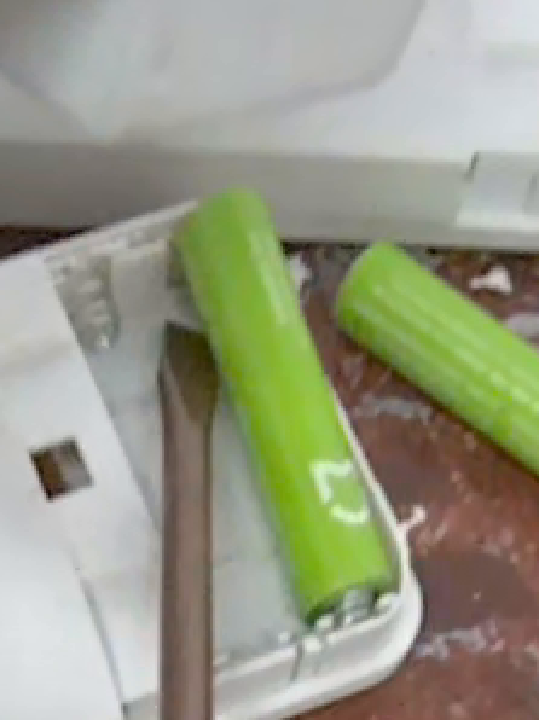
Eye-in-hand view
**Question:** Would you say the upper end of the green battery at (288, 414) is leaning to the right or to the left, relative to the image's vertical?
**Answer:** To the left

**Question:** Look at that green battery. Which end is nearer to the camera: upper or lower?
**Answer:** The lower end

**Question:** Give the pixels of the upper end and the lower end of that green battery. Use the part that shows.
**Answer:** (213, 197) and (358, 617)

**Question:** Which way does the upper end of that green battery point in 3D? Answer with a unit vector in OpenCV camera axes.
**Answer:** [-0.32, -0.79, 0.52]

